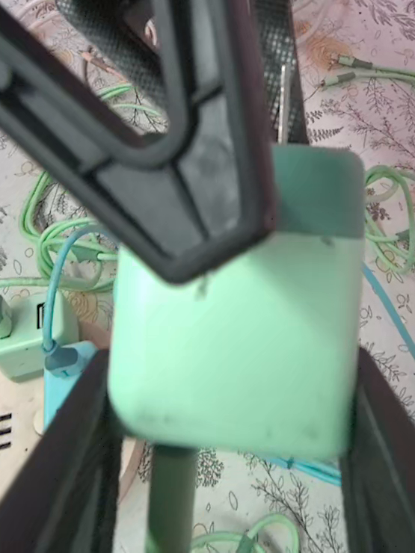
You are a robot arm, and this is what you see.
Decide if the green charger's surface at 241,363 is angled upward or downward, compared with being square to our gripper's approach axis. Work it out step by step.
Normal (right, down, forward): (-0.08, 0.24, -0.97)
Fingers: (0.03, -0.71, 0.70)
Result: upward

